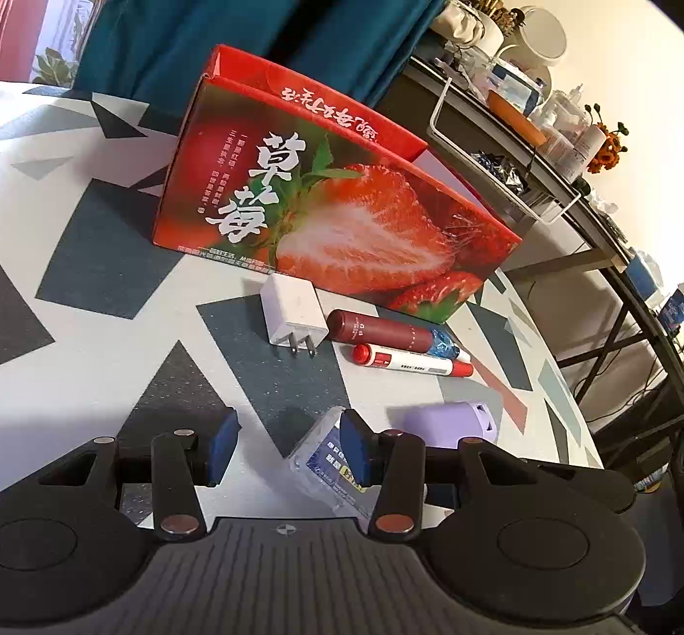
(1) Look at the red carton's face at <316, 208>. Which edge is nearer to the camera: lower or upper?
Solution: the upper edge
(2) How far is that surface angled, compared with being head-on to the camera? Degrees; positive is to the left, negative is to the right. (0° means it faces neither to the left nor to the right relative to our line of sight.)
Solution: -13
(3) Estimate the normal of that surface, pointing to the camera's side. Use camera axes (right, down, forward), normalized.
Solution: x=0.23, y=0.74, z=-0.64
